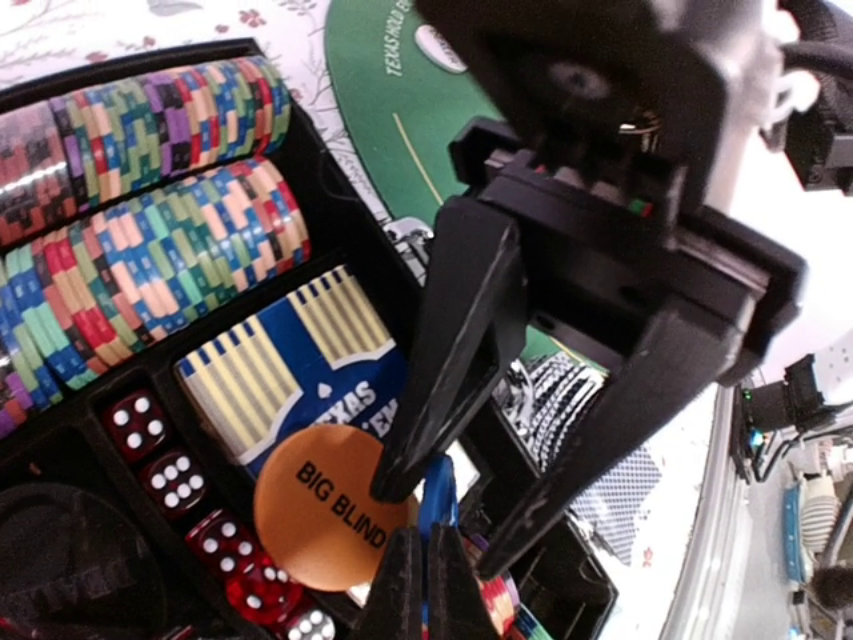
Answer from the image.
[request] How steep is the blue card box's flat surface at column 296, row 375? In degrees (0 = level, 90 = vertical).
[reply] 4°
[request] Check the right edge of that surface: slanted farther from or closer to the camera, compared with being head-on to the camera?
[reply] Farther
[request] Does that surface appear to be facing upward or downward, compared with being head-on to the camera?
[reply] Up
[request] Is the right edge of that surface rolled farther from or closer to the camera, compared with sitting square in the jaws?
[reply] Farther
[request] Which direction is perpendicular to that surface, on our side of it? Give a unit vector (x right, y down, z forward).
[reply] (0.65, -0.27, -0.72)
